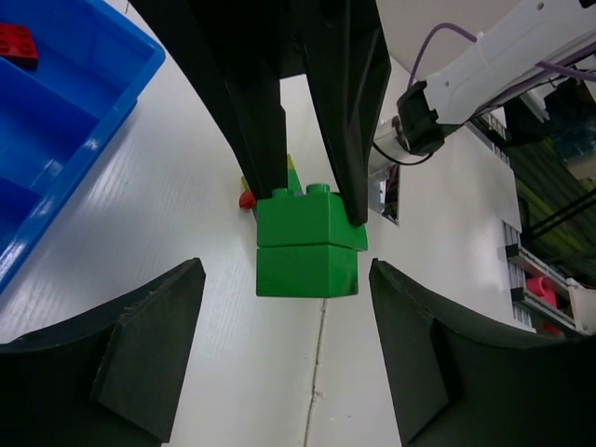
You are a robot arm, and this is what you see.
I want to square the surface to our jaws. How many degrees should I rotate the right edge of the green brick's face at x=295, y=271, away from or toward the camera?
Turn it away from the camera by 27 degrees.
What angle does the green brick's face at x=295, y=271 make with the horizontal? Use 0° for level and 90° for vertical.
64 degrees.
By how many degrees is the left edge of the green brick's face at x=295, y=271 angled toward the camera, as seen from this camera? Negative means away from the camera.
-27
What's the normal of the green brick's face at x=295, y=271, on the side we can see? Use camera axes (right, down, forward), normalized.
(-0.46, -0.13, -0.88)
